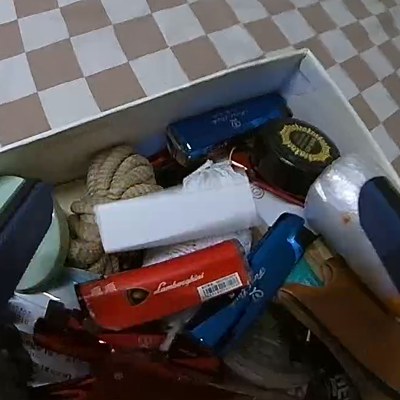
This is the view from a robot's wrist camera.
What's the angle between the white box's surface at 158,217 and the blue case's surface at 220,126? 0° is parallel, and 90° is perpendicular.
11 deg
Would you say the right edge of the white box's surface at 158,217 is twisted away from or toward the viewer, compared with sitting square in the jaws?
away
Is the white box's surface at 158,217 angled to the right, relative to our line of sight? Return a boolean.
true
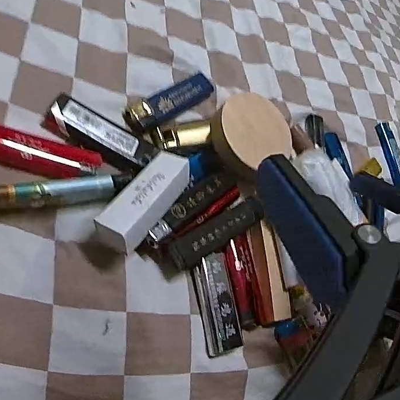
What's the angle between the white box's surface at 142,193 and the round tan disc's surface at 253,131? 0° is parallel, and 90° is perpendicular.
32 deg
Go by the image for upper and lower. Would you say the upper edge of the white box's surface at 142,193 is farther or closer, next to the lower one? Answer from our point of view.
farther
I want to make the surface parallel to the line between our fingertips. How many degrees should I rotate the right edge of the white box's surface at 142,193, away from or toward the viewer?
turn it away from the viewer by 4 deg
